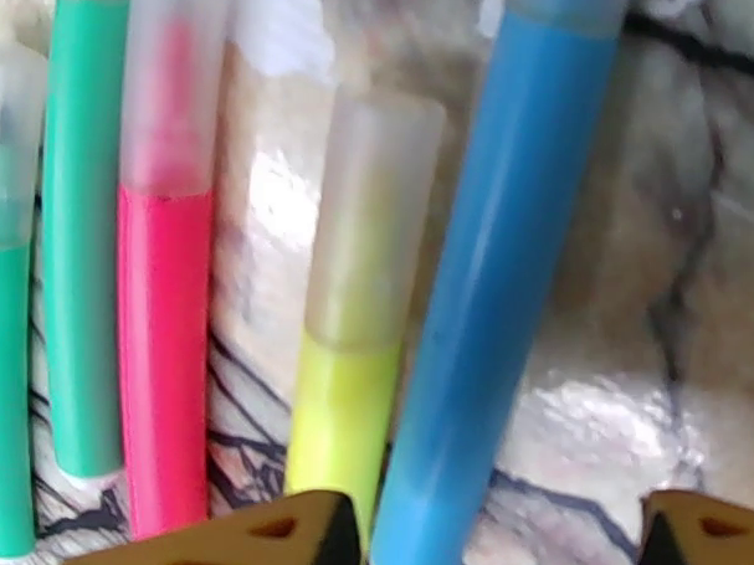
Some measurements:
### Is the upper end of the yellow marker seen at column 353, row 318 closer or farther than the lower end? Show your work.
Ends: upper column 391, row 92; lower column 322, row 539
Axis, lower to upper (right, down, forward): x=0.16, y=-0.92, z=-0.35
Result: Closer.

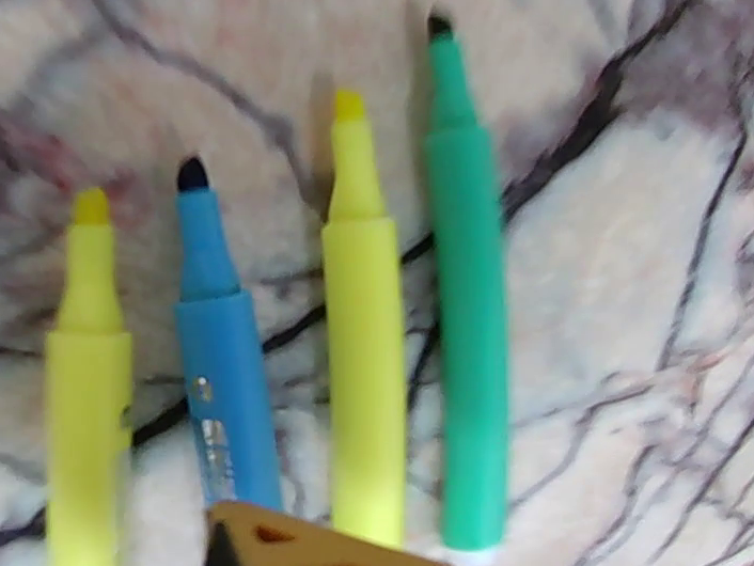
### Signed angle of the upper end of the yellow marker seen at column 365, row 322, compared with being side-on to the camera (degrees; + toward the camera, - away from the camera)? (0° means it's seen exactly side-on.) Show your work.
Ends: upper column 345, row 90; lower column 366, row 549
Axis, lower to upper (right, down, forward): x=-0.09, y=-1.00, z=-0.01
Result: 4

